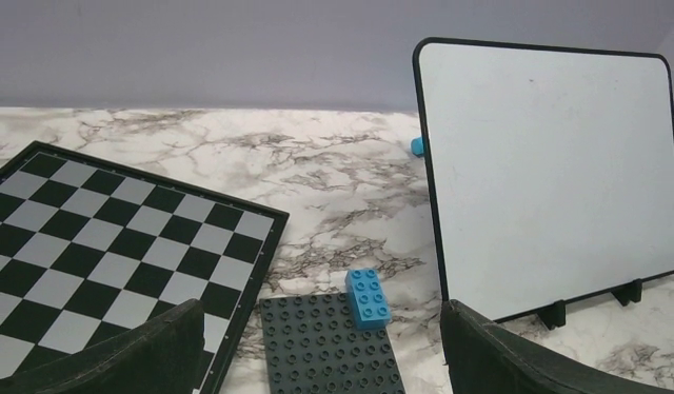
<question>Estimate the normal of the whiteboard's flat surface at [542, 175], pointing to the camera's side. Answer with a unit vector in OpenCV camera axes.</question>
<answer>x=0.38, y=-0.13, z=-0.92</answer>
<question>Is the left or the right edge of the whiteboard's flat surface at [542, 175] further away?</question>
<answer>Right.</answer>
